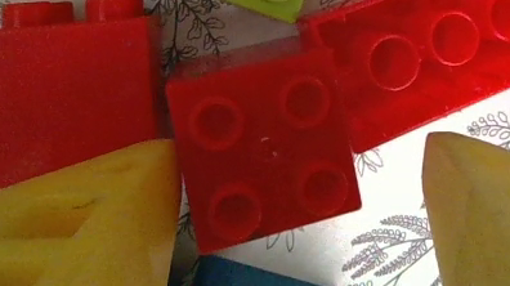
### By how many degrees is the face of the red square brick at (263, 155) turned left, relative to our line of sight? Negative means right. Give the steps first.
Normal (right, down, forward): [0.12, 0.31, -0.94]
Result: -8

